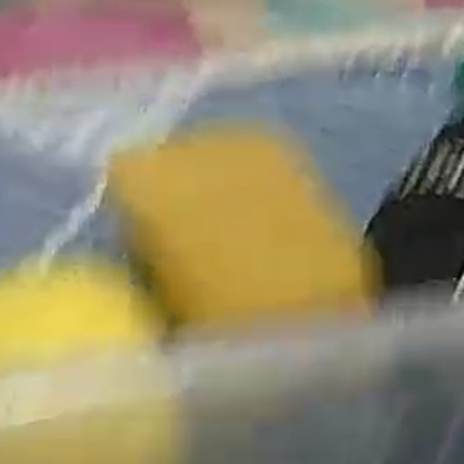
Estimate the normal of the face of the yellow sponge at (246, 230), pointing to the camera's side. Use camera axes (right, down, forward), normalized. (0.01, -0.77, -0.63)
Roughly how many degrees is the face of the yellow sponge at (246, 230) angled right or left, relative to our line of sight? right by 2 deg
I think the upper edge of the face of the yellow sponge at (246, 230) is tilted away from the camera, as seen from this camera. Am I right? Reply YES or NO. YES
